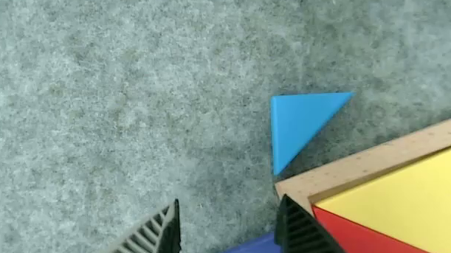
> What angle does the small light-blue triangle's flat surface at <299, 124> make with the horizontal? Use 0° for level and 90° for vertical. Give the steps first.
Normal (right, down, forward): (-0.06, -0.13, -0.99)
Up: (-0.05, -0.18, -0.98)
Result: 3°
